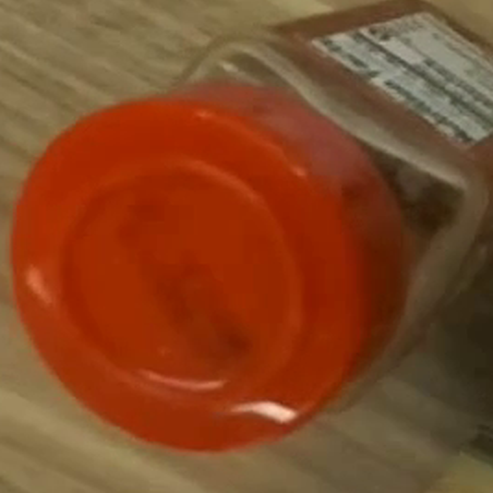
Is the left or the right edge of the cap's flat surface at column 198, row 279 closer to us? the right edge
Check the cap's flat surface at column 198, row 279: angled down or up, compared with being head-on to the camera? down
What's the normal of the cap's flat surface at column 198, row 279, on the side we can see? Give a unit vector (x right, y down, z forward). x=-0.41, y=0.26, z=-0.87
